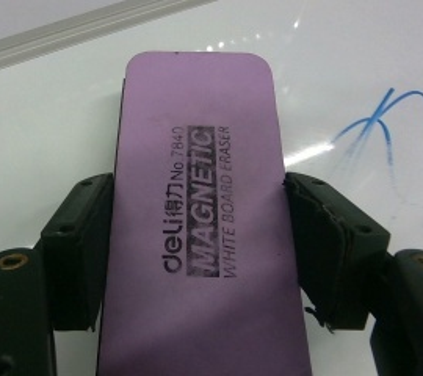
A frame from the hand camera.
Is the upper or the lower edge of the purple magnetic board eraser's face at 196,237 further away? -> Upper.
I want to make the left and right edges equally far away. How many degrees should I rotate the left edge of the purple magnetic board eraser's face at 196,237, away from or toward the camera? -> Turn it away from the camera by 5 deg.
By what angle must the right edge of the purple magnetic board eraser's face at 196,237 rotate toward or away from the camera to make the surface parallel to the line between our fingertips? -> 0 deg.
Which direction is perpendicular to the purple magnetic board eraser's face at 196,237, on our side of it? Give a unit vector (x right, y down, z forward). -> x=0.12, y=-0.36, z=-0.93
